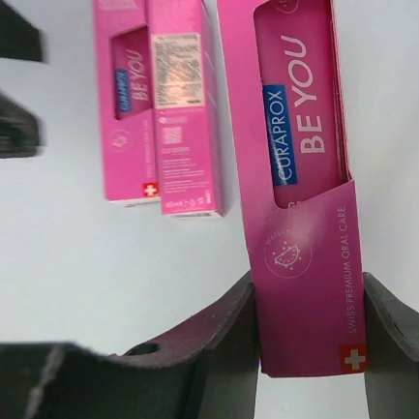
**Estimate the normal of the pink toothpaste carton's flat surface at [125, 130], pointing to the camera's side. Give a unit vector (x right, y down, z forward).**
[-0.21, -0.13, -0.97]

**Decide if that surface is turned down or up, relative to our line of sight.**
up

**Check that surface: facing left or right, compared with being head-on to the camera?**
left

